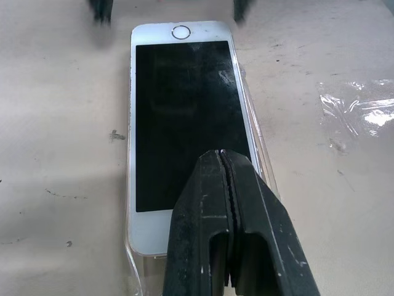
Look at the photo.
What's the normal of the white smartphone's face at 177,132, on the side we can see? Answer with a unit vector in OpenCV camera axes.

x=0.09, y=-0.42, z=-0.90

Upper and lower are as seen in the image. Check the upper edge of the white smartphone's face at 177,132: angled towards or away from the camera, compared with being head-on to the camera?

Away

